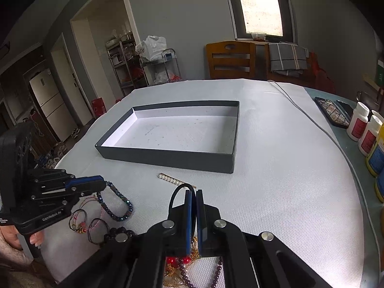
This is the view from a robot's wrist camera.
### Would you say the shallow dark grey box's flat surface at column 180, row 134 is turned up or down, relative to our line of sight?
Up.

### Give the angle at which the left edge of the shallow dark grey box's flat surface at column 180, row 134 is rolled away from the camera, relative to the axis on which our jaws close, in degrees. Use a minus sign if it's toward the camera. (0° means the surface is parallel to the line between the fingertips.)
11

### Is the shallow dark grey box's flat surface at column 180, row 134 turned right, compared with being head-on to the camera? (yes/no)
No.

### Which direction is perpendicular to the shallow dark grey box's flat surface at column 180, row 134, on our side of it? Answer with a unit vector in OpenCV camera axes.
[-0.19, -0.75, -0.64]

